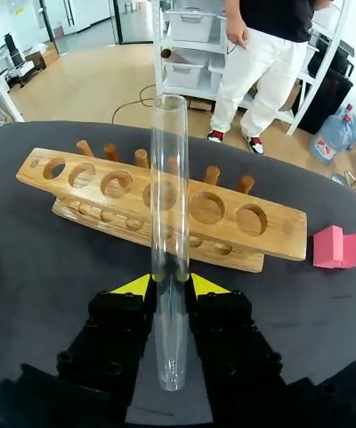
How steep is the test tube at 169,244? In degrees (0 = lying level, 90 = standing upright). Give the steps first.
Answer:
Ends: lower 171,391; upper 170,94
Axis, upper to lower (right, down, forward): x=0.00, y=1.00, z=-0.08
Up: x=0.04, y=-0.37, z=-0.93
Result: 17 degrees.
